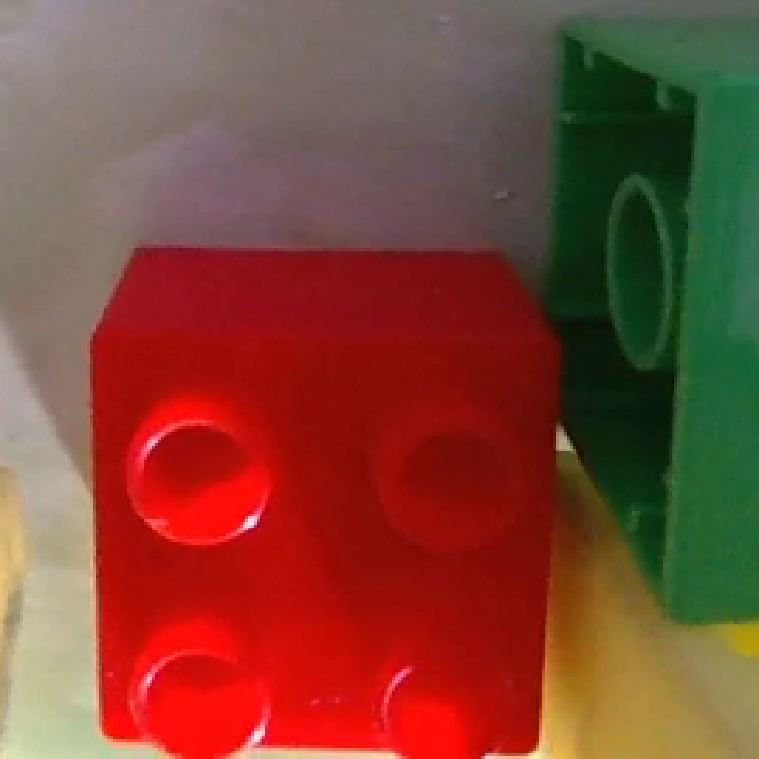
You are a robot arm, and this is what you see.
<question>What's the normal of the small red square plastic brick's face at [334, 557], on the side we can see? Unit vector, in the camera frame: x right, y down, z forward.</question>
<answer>[0.10, 0.38, -0.92]</answer>
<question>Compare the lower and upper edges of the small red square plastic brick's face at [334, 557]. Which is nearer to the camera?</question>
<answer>upper</answer>
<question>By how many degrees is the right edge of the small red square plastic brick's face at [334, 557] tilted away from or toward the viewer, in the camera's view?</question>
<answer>away by 4°</answer>
